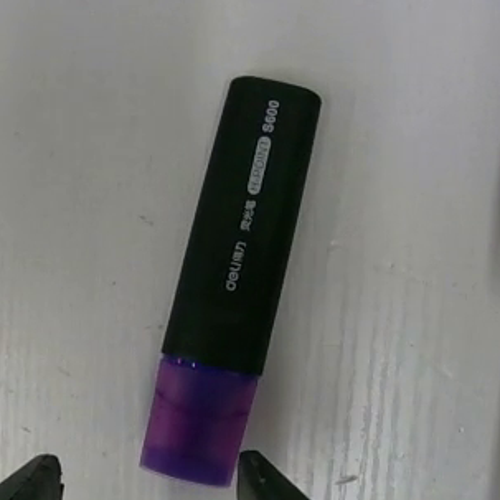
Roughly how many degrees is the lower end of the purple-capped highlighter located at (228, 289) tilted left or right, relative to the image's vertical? 15 degrees left.
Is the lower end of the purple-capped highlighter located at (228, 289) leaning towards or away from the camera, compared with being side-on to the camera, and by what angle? 0 degrees.
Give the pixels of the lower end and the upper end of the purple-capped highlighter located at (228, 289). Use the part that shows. (179, 478) and (281, 82)
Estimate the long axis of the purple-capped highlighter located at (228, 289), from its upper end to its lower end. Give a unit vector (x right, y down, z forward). x=-0.25, y=0.97, z=-0.07
